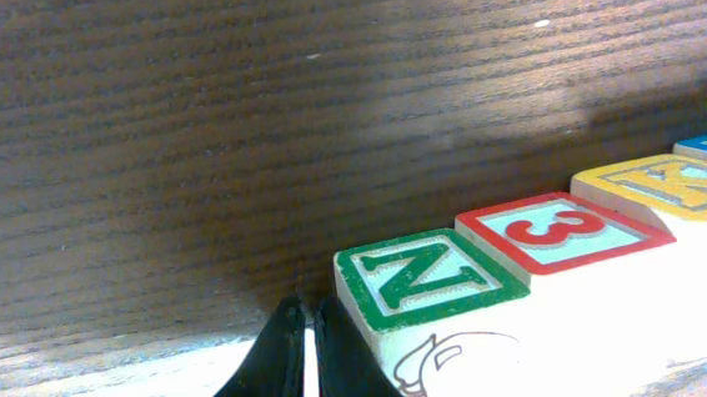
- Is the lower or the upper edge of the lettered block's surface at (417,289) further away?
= The upper edge.
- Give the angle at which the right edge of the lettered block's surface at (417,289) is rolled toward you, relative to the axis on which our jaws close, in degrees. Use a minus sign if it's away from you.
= 7
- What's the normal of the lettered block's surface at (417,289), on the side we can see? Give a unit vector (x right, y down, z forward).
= [-0.08, -0.90, -0.43]
